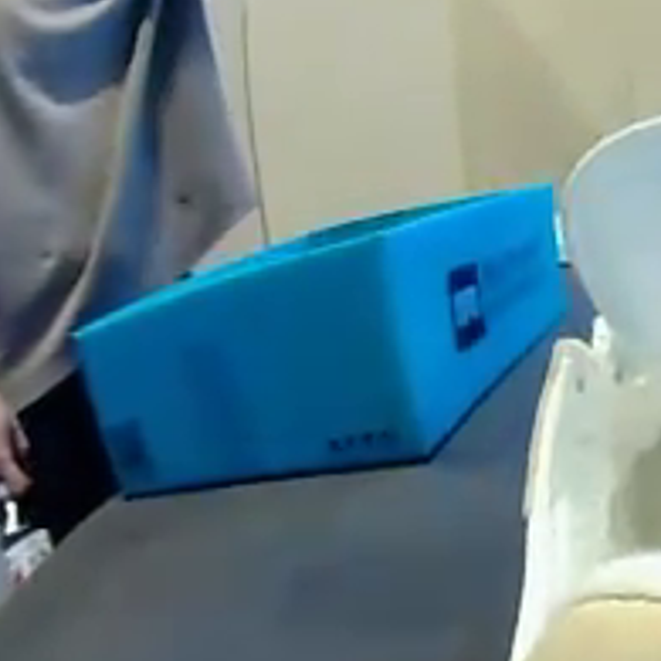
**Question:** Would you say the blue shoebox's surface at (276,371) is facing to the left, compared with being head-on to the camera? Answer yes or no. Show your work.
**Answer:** Normal (right, down, forward): (-0.50, 0.29, -0.82)
Result: Yes.

